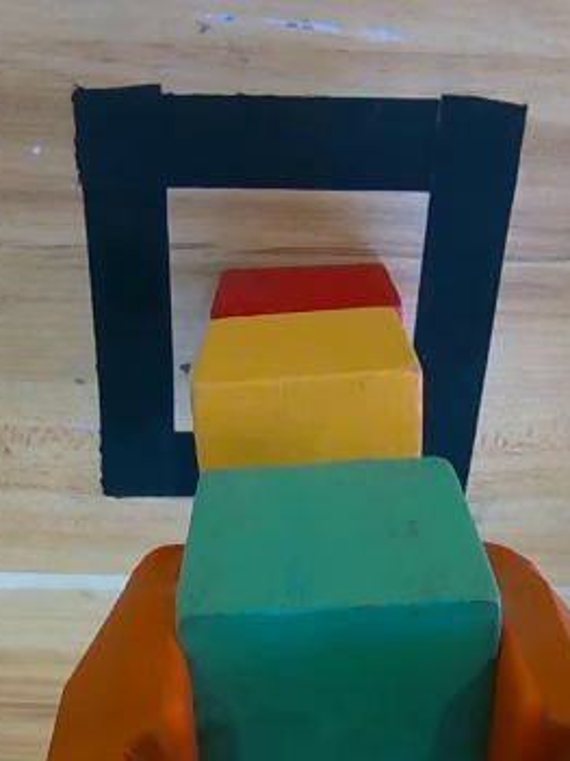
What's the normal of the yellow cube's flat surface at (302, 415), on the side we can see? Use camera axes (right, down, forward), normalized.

x=0.00, y=0.28, z=-0.96

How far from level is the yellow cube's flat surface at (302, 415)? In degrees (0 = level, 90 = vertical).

3°

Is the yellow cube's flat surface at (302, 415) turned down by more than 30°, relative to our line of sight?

nope

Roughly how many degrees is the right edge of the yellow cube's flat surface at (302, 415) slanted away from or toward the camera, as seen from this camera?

away from the camera by 1°

